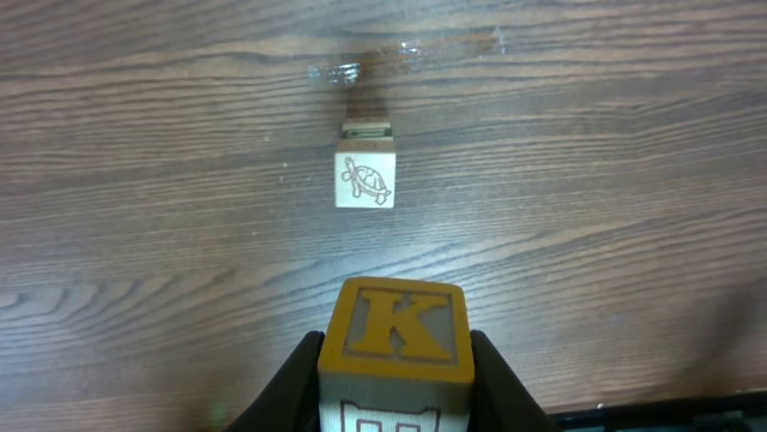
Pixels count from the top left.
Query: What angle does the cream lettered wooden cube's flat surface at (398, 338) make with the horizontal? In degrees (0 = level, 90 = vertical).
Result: 81°
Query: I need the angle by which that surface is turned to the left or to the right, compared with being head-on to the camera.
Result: to the right by 3°
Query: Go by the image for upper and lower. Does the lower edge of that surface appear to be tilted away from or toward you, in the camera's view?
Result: toward me
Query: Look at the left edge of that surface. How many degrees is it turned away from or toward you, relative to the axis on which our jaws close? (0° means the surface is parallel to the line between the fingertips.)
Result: 0°
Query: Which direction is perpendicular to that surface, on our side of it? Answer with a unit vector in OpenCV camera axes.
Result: (0.02, -0.85, -0.53)
